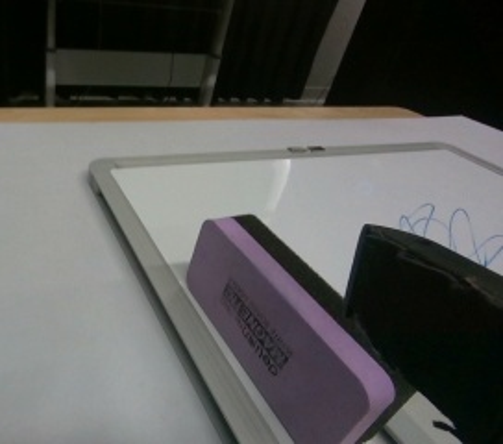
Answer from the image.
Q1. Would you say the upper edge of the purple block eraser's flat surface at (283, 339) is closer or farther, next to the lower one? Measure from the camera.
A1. closer

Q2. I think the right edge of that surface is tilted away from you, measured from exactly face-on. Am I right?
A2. no

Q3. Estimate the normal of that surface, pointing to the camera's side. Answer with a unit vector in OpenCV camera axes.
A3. (-0.75, 0.09, -0.65)

